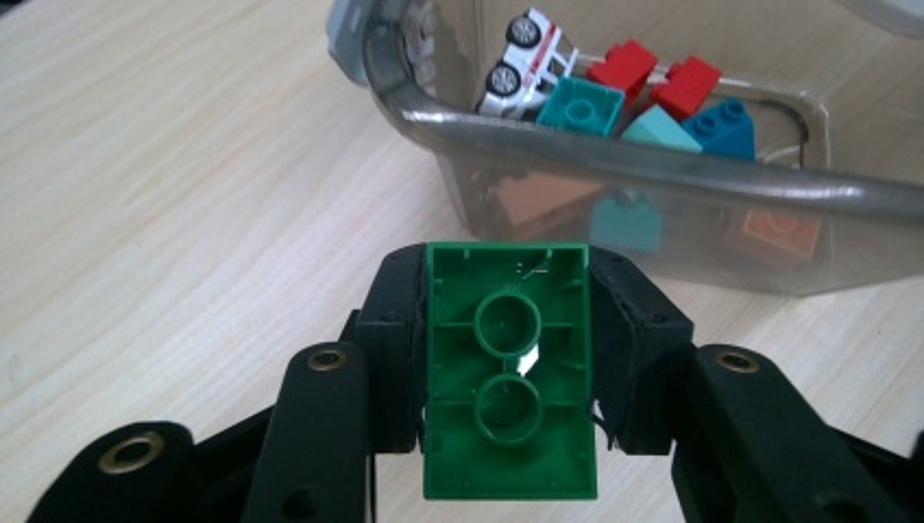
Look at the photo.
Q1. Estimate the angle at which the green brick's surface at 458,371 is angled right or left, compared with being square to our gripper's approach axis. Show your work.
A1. Normal (right, down, forward): (0.03, -0.24, -0.97)
Fingers: (0.00, -0.30, 0.95)
Result: right by 2°

